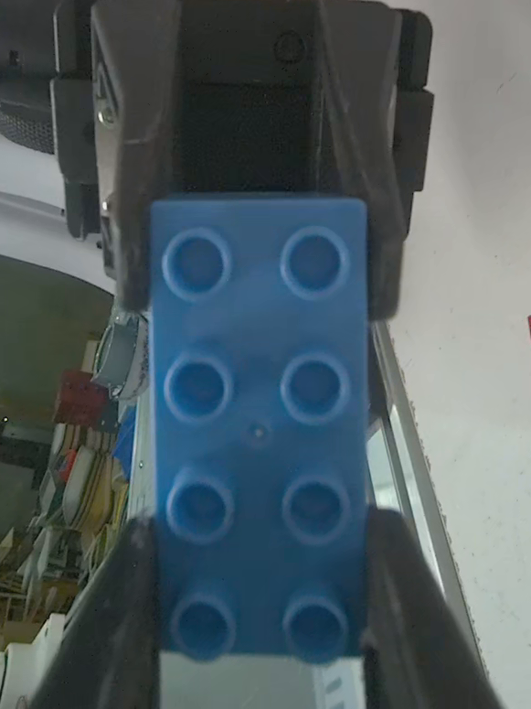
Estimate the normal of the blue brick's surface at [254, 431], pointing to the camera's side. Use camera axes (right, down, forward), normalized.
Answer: x=0.00, y=0.18, z=-0.98
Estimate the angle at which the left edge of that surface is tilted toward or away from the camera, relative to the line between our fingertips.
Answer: 4° away from the camera
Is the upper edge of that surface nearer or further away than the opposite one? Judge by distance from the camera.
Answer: nearer
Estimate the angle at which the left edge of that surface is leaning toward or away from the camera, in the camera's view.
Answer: 1° away from the camera
